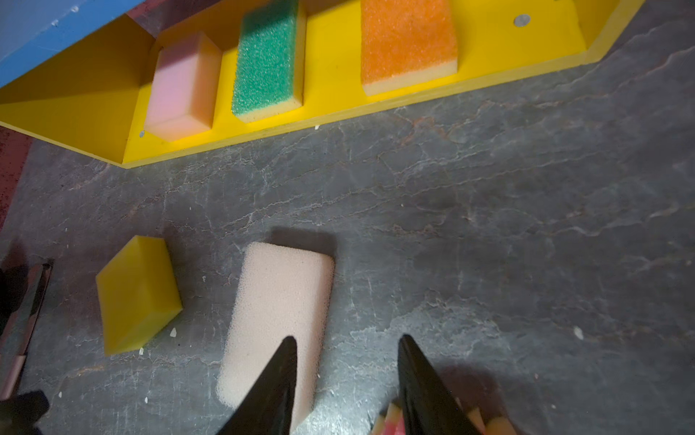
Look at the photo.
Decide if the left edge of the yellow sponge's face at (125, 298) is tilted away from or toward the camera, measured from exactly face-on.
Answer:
Away
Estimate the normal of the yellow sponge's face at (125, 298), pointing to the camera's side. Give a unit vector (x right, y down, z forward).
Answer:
(-0.34, -0.21, -0.92)
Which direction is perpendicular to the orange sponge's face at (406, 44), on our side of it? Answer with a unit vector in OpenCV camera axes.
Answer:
(-0.35, -0.18, -0.92)
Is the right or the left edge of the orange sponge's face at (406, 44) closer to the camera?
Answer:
Right
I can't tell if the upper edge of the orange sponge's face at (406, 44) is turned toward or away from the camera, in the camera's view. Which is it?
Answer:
Away
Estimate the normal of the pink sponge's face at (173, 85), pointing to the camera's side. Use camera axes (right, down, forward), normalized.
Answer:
(-0.34, -0.20, -0.92)
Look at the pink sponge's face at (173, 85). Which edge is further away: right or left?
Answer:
Left
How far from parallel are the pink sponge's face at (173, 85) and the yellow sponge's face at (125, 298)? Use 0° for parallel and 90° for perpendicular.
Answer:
0 degrees
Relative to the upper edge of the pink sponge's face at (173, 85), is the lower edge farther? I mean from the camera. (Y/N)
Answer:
N
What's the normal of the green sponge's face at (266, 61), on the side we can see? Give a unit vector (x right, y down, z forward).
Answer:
(-0.35, -0.19, -0.92)
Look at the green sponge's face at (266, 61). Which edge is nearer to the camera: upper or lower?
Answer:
Lower
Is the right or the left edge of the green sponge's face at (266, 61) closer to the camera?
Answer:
Right
